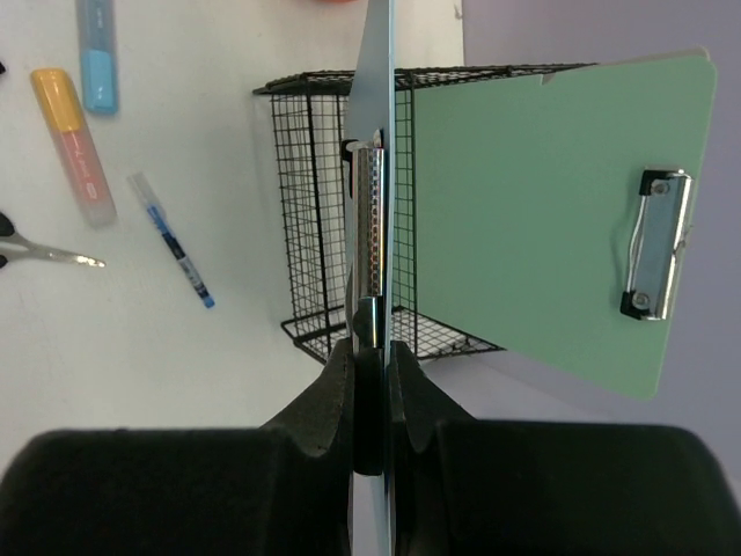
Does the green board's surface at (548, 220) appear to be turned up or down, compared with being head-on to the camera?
Down.
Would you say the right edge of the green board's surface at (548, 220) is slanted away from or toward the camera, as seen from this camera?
Toward the camera.
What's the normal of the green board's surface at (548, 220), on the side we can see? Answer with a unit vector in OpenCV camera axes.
(-0.75, 0.22, -0.62)
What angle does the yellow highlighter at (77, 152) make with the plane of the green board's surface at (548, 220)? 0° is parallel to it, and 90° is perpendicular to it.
7°.
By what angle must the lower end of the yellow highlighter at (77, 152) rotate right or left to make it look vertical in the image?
Turn it left by 20°.
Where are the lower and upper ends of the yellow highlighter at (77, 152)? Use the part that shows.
(103, 225) and (47, 69)
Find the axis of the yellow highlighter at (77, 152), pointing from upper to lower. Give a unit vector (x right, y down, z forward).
(0.10, 0.91, 0.40)
